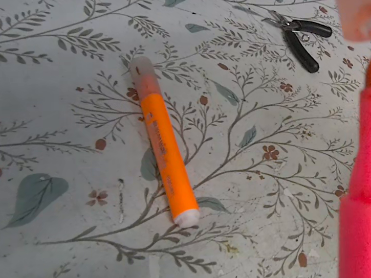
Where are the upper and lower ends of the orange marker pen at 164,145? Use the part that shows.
138,56 and 189,227

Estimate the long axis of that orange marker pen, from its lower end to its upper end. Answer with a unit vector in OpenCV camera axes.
[-0.24, -0.79, 0.57]

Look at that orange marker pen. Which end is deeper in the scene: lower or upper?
the upper end

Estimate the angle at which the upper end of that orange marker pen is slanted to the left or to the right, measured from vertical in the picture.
to the left by 17 degrees

